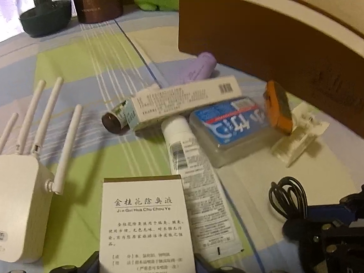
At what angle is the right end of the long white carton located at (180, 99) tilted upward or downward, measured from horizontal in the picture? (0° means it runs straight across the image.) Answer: Up by 15 degrees.
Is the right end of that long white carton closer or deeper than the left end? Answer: Deeper.
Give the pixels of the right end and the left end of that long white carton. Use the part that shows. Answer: (244, 84) and (117, 119)
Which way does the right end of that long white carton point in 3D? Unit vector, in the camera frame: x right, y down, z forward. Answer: (0.85, -0.31, 0.43)
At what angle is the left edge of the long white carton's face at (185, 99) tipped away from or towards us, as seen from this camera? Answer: Towards by 25 degrees.
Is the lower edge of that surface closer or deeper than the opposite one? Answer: Closer.
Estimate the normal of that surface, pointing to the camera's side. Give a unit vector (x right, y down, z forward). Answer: (0.37, -0.25, -0.89)
